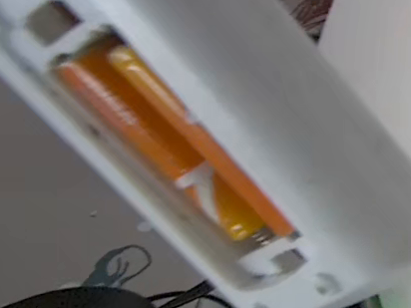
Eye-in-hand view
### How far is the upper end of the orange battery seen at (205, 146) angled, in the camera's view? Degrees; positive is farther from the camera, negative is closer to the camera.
-5

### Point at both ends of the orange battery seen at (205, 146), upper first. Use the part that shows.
(111, 46) and (289, 235)

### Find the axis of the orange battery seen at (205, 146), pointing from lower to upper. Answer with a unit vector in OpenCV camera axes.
(-0.61, -0.79, -0.09)

